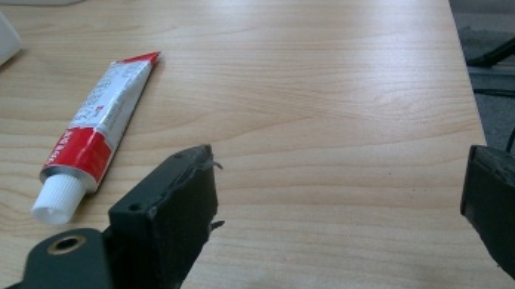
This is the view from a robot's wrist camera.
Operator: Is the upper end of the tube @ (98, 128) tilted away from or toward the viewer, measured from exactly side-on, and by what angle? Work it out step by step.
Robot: Ends: upper (146, 46); lower (43, 222)
Axis, lower to upper (right, down, forward): [0.04, -0.70, 0.71]
Result: 45° away
